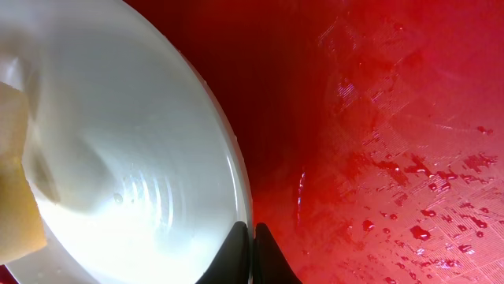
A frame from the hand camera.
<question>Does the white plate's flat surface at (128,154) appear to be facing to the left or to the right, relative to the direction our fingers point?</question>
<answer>to the left</answer>
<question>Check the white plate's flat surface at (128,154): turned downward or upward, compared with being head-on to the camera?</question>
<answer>downward</answer>
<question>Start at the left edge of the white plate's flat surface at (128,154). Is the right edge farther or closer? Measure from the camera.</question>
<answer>closer</answer>
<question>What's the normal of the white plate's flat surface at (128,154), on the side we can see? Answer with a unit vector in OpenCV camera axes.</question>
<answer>x=-0.33, y=0.25, z=-0.91</answer>
